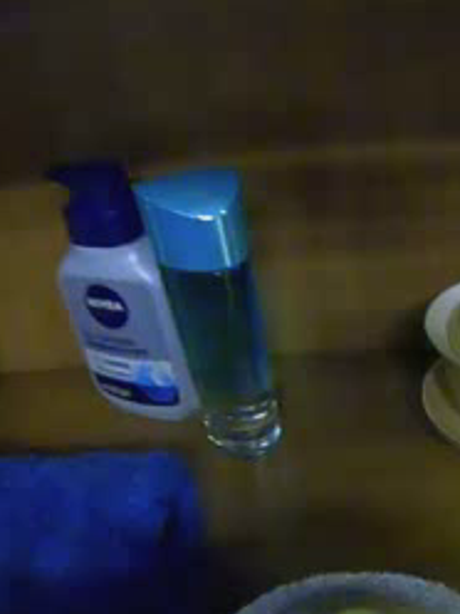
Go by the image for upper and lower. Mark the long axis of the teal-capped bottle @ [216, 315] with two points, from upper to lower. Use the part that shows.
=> [187, 172] and [249, 458]
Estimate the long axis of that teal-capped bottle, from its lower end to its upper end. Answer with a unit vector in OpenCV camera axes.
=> x=-0.15, y=-0.81, z=-0.57
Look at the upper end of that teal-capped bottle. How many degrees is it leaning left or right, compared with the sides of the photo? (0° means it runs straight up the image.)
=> 12° left
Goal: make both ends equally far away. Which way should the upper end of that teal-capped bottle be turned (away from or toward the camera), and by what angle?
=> turn it 37° away from the camera
